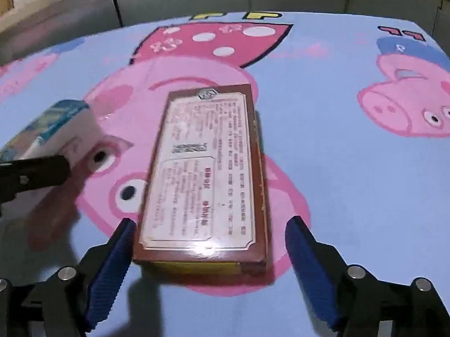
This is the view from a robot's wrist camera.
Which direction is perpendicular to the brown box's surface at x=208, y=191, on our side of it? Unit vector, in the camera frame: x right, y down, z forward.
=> (-0.11, -0.59, -0.80)
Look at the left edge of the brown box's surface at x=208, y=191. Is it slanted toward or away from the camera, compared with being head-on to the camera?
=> away
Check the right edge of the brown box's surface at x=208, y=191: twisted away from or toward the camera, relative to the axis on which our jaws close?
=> toward
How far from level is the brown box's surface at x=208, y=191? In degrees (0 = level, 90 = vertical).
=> 1 degree
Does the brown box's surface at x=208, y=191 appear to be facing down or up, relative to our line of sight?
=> up
